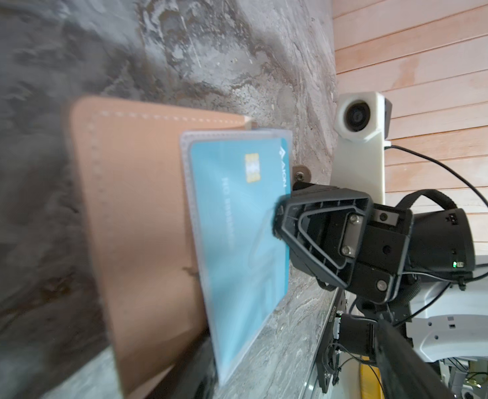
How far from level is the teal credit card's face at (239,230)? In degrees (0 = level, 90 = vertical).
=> 11 deg
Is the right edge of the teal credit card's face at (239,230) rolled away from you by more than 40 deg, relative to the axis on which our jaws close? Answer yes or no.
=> Yes
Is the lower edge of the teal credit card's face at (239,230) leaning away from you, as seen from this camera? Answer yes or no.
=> Yes
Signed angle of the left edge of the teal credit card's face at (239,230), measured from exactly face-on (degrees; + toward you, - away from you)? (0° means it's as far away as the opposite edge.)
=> 48
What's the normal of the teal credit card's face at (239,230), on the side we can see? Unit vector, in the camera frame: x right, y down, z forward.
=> [0.74, 0.12, -0.66]
